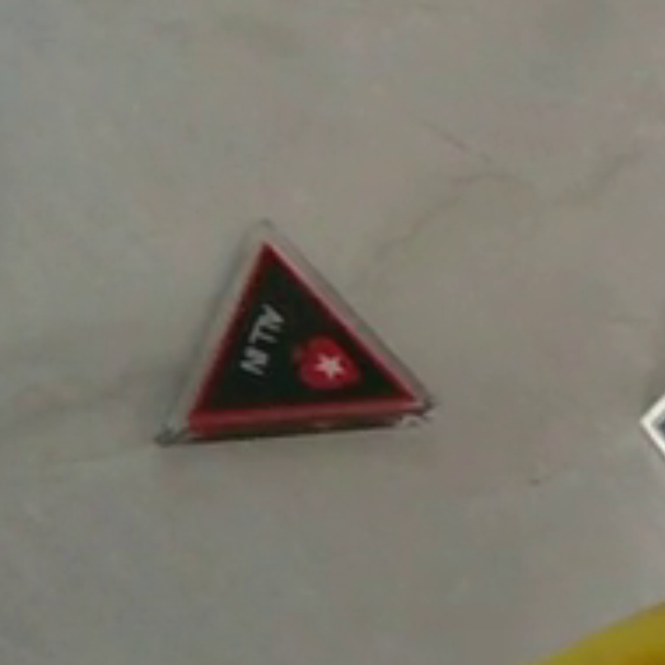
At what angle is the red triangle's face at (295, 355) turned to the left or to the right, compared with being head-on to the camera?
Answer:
Right by 21°
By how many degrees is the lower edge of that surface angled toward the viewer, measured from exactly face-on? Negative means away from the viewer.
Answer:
33
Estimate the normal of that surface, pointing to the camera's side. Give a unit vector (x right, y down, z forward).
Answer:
(0.33, -0.52, -0.79)
